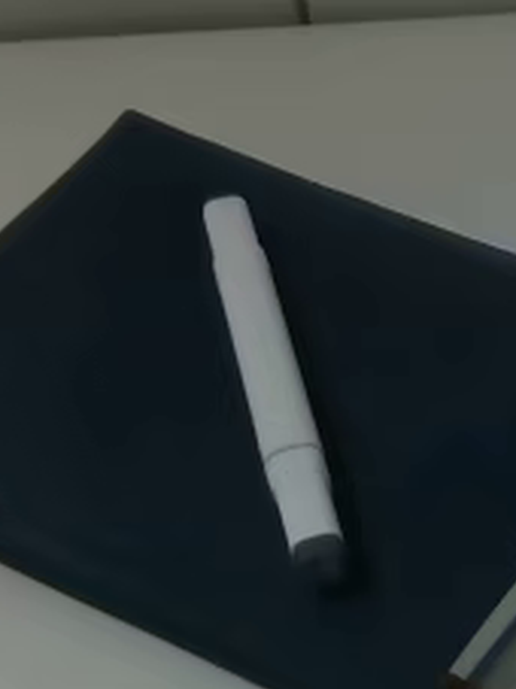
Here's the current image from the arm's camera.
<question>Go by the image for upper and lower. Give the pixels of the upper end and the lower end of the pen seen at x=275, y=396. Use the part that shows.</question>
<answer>x=221, y=196 and x=326, y=586</answer>
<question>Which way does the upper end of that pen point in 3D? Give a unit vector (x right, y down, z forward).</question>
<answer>x=-0.16, y=-0.63, z=0.76</answer>
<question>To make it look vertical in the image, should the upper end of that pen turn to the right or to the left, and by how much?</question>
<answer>Turn it right by 15 degrees.</answer>
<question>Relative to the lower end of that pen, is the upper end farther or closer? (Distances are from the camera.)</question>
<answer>Farther.</answer>
